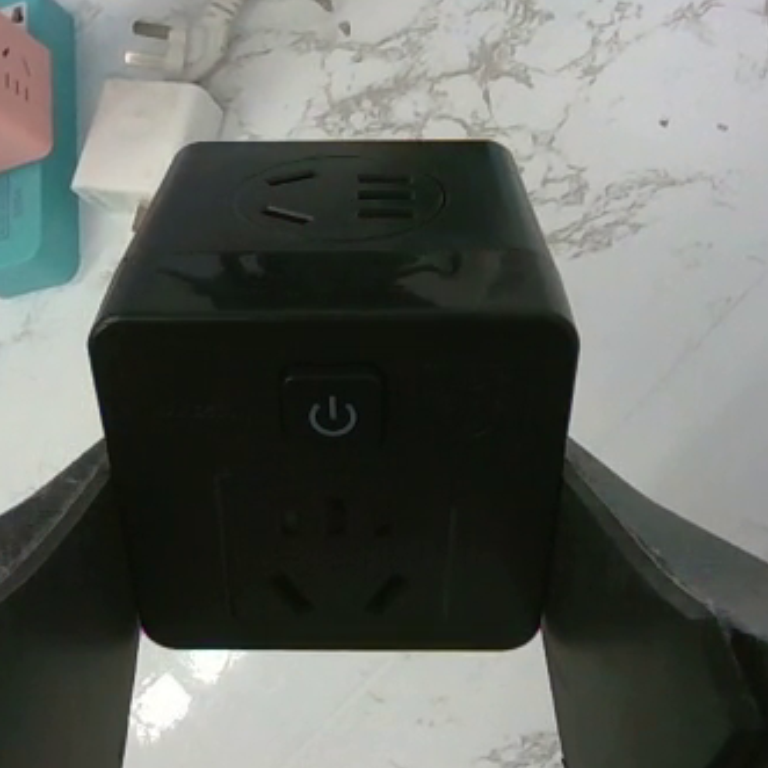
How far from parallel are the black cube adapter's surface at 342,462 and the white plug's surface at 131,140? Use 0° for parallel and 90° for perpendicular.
49°

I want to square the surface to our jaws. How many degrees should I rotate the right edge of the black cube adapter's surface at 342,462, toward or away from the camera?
0°

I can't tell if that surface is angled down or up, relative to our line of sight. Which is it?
Down

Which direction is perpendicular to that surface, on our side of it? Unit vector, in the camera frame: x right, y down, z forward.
(0.03, 0.56, -0.83)

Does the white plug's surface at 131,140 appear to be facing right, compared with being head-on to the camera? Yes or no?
No

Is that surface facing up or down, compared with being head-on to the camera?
Up

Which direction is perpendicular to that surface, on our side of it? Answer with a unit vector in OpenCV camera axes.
(-0.24, -0.23, -0.94)

